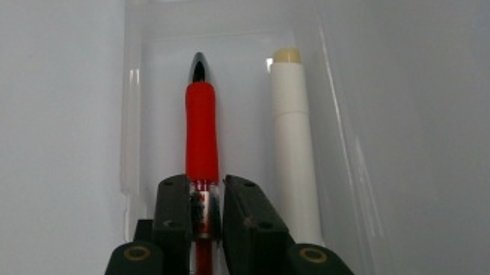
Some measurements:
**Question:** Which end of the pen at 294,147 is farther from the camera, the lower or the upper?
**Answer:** Upper.

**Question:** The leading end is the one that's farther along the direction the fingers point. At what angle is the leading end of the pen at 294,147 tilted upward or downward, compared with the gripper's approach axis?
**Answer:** 57 degrees up.

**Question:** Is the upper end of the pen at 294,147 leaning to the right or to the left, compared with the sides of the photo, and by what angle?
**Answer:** 5 degrees left.

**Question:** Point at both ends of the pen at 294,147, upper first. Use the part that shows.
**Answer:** 286,47 and 302,244

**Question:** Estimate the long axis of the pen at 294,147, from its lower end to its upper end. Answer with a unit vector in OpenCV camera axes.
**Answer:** [-0.05, -0.93, 0.37]

